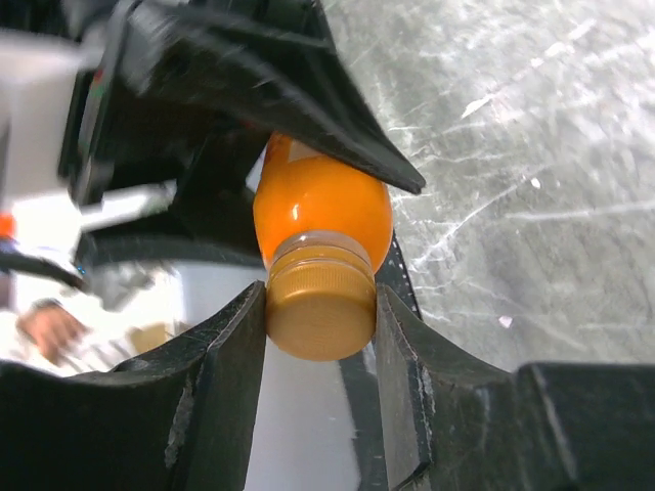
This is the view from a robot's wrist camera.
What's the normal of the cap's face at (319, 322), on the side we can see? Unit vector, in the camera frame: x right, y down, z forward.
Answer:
(0.01, 0.52, -0.85)
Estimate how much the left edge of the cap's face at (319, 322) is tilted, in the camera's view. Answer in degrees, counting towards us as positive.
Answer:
0
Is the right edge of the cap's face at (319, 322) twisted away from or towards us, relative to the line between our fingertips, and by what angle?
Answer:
away by 2°
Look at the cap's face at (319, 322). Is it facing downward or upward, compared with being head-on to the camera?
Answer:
down
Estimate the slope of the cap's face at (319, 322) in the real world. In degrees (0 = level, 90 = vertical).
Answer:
59°
